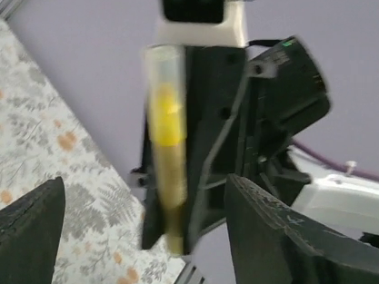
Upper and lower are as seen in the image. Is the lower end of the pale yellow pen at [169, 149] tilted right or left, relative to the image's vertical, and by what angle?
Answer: Right by 3°
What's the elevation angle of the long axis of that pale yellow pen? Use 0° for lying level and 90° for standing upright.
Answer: 39°
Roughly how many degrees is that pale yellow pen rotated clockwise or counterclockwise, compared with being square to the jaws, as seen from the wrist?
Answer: Counterclockwise by 4°
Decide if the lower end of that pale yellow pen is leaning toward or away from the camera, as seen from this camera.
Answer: Away from the camera
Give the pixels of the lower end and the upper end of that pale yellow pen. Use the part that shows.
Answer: [175, 254] and [163, 45]
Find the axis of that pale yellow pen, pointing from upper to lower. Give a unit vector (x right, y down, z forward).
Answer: (0.01, 0.80, 0.60)
